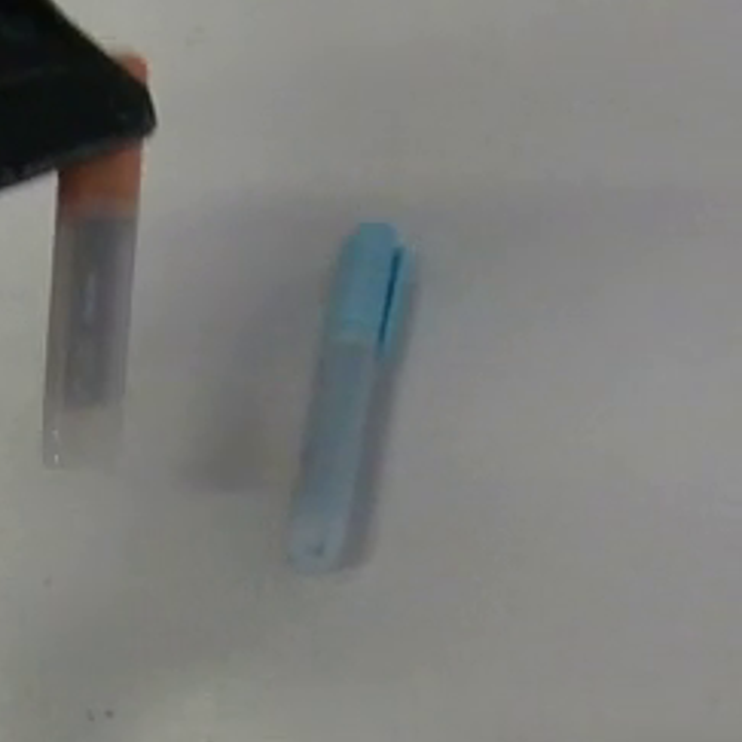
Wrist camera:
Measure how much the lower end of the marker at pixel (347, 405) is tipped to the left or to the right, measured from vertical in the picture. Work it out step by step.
Ends: lower (313, 573); upper (383, 224)
Result: left by 11 degrees
